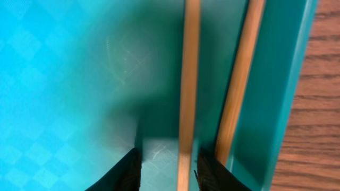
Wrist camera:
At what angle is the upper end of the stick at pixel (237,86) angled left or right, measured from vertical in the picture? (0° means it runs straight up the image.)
right by 13°
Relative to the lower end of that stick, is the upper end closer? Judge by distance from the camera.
yes
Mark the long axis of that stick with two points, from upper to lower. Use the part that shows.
(257,0) and (219,163)
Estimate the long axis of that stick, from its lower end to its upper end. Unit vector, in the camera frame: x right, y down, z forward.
(0.11, -0.95, -0.30)
